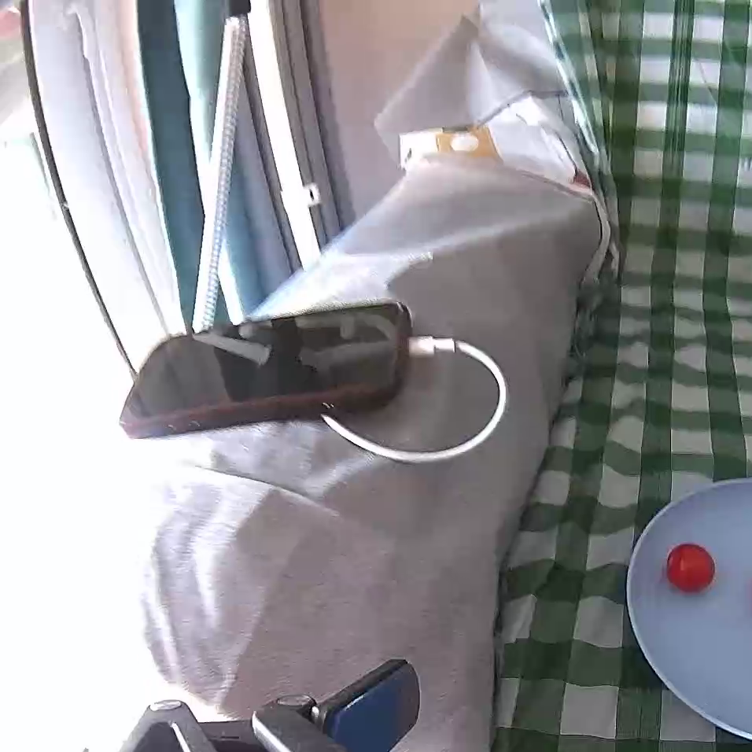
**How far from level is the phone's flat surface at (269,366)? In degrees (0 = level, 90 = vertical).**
6°

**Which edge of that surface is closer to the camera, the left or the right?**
The right edge

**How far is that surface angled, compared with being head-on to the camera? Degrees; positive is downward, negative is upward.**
-53

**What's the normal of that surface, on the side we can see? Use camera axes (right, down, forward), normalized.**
x=-0.17, y=-0.75, z=-0.63

